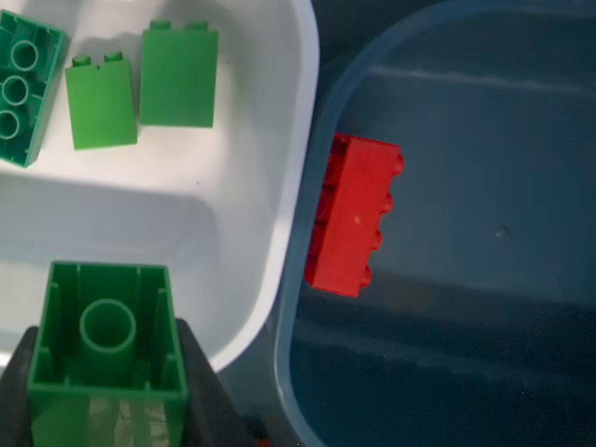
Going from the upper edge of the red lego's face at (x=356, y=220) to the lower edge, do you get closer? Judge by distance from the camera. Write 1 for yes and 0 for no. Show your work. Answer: Normal (right, down, forward): (0.39, 0.30, -0.87)
Result: 0
